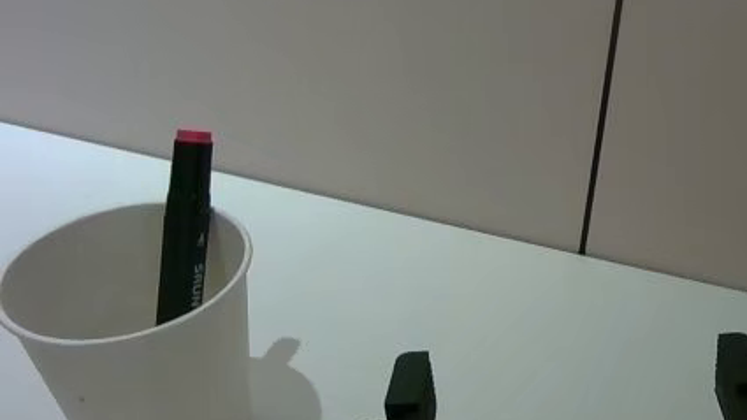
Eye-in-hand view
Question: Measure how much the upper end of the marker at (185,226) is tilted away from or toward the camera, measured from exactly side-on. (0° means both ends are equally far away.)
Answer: 6 deg toward the camera.

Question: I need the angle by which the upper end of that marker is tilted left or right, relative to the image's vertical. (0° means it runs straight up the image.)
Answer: 5 deg right.

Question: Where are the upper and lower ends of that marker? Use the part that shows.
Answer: (193,131) and (177,323)

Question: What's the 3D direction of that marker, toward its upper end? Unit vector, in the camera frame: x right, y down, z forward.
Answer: [0.07, -1.00, -0.07]

